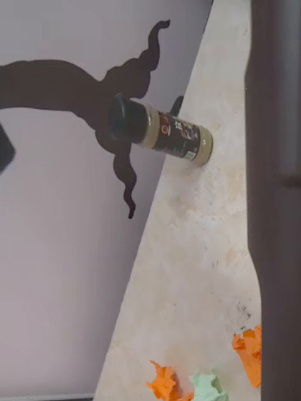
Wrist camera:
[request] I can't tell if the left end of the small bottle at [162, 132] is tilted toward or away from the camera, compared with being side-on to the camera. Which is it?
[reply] toward the camera
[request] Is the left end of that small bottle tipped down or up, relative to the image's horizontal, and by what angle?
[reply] up by 20 deg
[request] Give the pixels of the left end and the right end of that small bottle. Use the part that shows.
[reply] [108, 112] and [212, 149]
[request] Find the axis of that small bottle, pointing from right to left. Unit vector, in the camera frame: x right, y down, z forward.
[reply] x=-0.91, y=-0.16, z=-0.38
